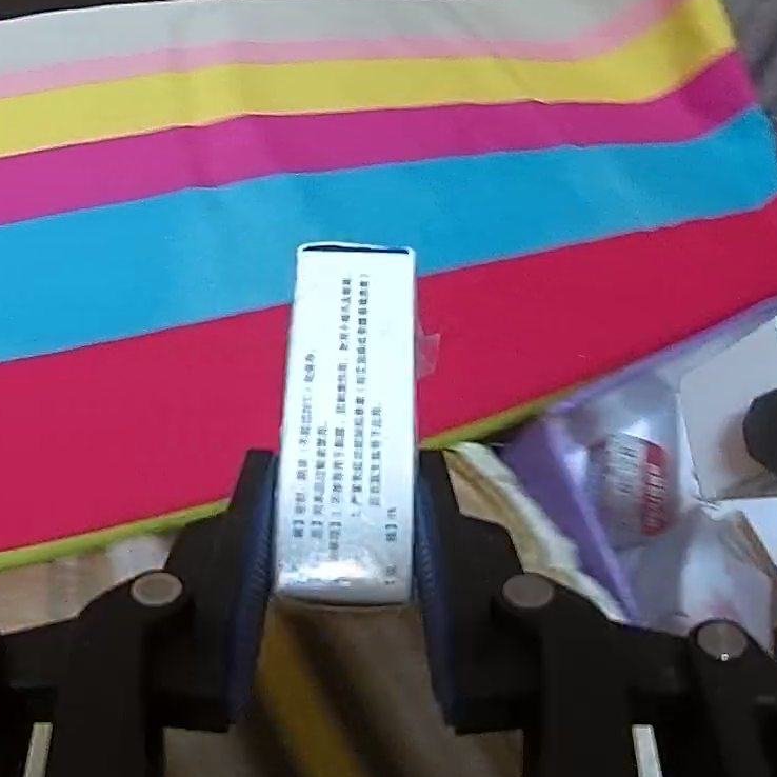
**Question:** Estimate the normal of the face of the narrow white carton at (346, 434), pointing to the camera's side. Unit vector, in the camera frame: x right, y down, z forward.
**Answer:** x=0.09, y=-0.36, z=-0.93

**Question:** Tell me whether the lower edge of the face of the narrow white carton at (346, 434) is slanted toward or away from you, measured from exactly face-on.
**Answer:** toward me

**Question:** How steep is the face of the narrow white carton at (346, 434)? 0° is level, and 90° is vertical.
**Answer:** 13°

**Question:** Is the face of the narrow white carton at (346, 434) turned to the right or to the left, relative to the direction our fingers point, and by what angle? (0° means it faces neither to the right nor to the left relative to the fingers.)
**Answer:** 1° to the right

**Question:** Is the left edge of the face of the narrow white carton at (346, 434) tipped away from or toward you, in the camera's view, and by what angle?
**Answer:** 2° toward me

